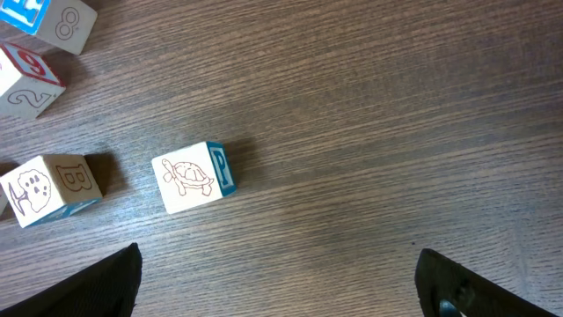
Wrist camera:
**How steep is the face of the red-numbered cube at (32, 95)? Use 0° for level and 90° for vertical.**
86°

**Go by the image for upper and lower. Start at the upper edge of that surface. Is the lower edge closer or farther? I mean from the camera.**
farther

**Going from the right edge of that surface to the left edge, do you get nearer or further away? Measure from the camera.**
nearer

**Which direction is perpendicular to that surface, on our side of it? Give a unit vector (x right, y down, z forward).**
(0.64, 0.76, -0.13)

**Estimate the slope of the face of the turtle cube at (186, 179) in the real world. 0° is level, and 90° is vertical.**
0°

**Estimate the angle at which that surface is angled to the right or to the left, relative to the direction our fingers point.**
left by 6°

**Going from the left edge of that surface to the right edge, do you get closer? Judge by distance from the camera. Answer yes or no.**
yes

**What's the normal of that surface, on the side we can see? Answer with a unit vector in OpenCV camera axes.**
(-0.09, 0.00, -1.00)

